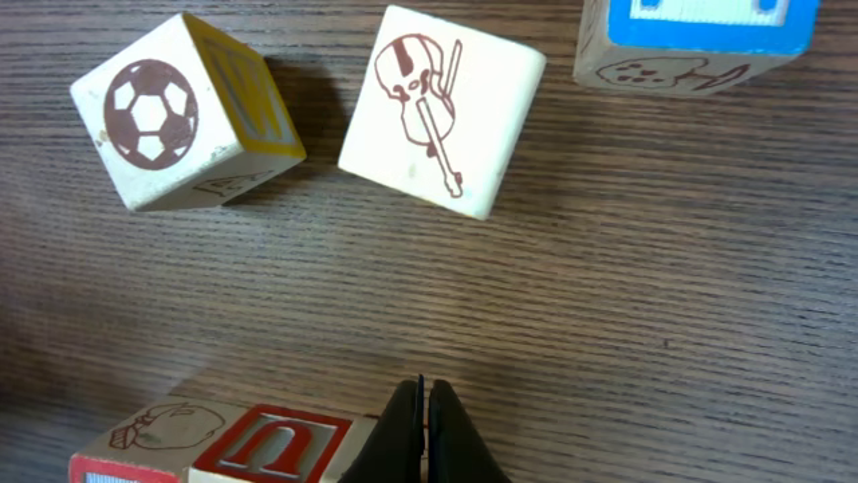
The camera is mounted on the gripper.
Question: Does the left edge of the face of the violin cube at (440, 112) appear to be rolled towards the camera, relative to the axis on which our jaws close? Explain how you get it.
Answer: Normal (right, down, forward): x=-0.17, y=0.13, z=-0.98
Line between the fingertips: x=1.00, y=0.01, z=0.00
Result: no

